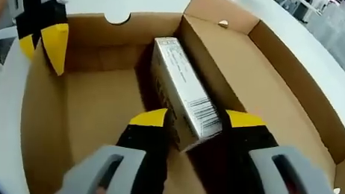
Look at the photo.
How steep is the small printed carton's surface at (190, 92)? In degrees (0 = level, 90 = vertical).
4°

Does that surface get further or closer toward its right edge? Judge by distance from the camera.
further

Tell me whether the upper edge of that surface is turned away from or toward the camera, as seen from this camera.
away from the camera

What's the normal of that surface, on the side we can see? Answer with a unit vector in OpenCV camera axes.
[0.17, -0.49, -0.86]

